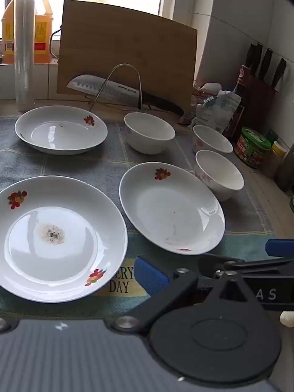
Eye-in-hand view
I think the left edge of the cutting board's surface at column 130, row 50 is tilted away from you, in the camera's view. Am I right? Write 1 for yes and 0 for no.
0
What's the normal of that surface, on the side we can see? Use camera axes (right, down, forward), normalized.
[0.32, 0.46, -0.83]
